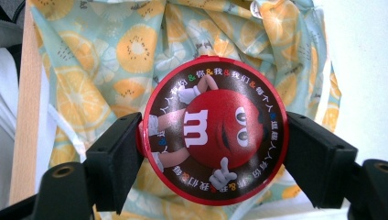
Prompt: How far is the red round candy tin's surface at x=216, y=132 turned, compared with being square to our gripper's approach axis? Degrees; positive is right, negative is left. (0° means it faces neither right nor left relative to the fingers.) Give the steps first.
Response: Normal (right, down, forward): x=0.05, y=0.01, z=-1.00
Fingers: x=-0.01, y=-0.29, z=0.96
Result: 2

